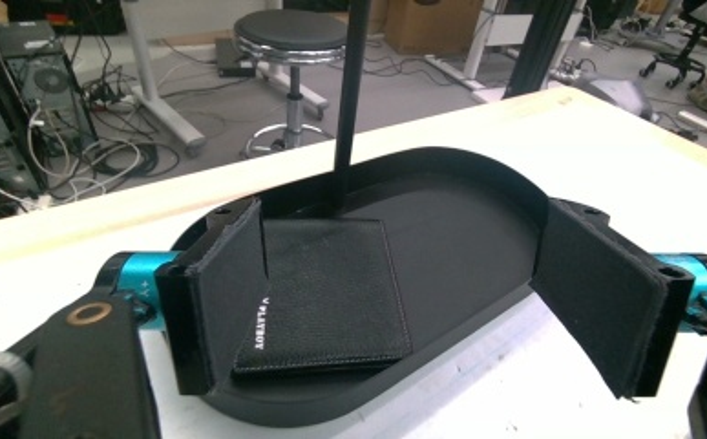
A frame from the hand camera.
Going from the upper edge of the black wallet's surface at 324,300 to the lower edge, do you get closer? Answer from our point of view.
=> Yes
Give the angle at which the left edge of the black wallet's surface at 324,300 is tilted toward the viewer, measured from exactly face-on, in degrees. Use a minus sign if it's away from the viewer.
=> 3
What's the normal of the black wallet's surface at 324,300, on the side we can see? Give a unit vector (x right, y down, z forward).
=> (0.11, -0.71, -0.70)
